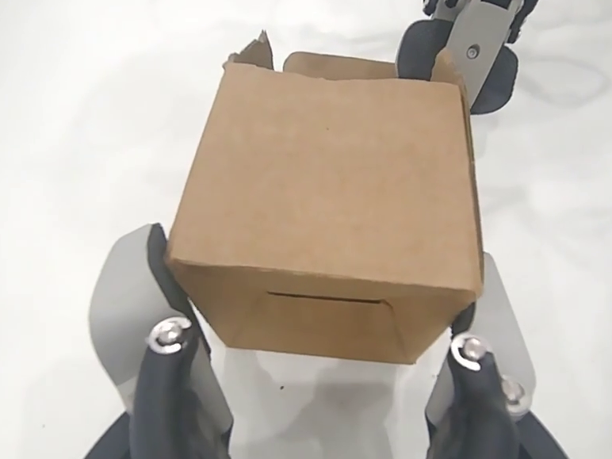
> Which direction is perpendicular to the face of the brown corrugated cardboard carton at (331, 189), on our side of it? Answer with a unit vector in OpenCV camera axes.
[-0.03, -0.52, -0.85]
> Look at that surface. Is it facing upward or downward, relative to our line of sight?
upward
